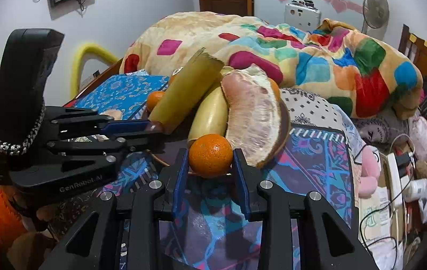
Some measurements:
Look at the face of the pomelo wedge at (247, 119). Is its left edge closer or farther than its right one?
Farther.
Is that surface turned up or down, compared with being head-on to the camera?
Up.
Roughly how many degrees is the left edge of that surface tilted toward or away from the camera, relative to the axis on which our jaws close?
32° away.
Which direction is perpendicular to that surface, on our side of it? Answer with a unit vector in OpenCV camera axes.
[-0.51, -0.37, -0.78]
